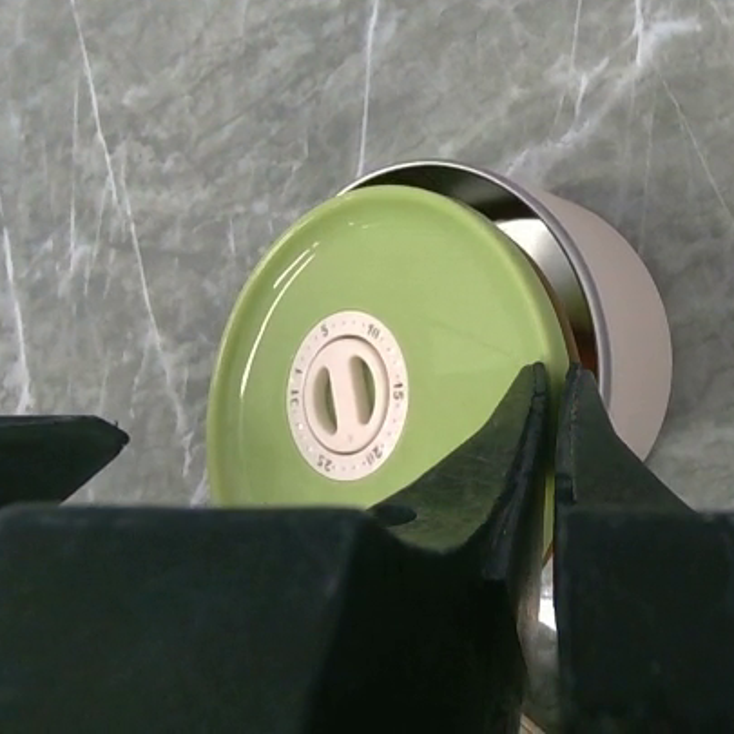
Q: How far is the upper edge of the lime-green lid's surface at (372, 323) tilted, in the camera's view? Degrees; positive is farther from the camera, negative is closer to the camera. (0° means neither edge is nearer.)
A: 4
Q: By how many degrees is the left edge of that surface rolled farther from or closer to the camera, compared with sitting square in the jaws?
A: 28° farther
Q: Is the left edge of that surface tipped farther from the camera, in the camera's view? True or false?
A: True
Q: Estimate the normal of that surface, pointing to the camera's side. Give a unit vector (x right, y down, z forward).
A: x=-0.71, y=0.00, z=-0.70
